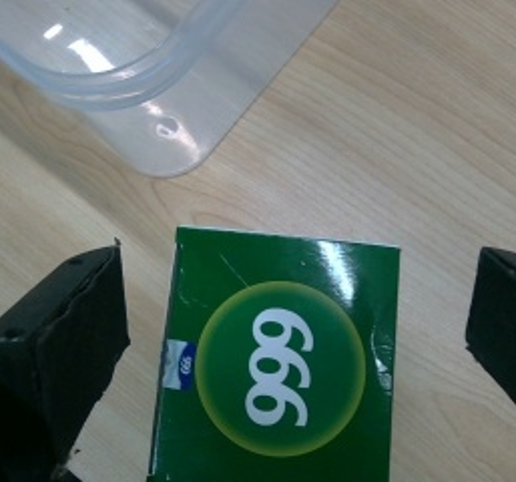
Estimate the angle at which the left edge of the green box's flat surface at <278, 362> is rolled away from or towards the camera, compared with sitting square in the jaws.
1° towards the camera.
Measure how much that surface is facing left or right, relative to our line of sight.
4° right.
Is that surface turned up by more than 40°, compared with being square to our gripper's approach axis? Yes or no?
No.
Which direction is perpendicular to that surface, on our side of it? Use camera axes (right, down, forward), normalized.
[0.02, -0.16, -0.99]
